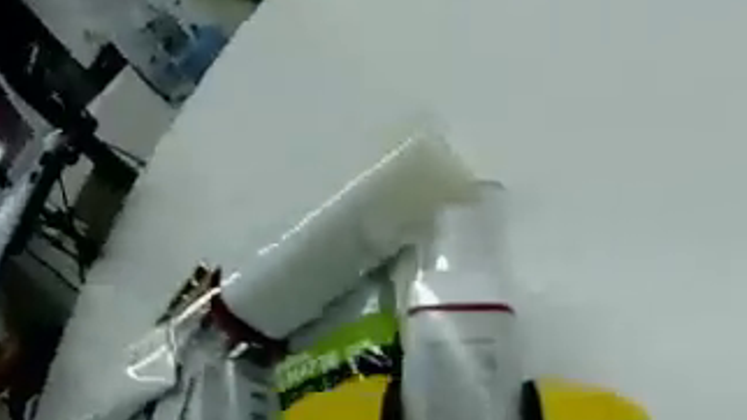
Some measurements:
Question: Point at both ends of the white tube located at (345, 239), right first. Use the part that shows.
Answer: (454, 152) and (238, 325)

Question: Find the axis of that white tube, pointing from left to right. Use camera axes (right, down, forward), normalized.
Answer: (0.77, -0.61, -0.20)

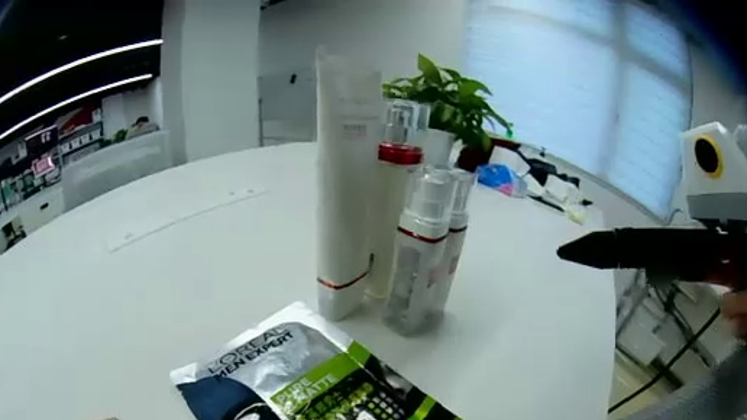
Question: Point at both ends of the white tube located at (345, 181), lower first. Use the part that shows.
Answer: (338, 319) and (351, 49)

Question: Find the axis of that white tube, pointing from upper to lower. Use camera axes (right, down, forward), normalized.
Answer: (-0.09, 0.95, 0.30)

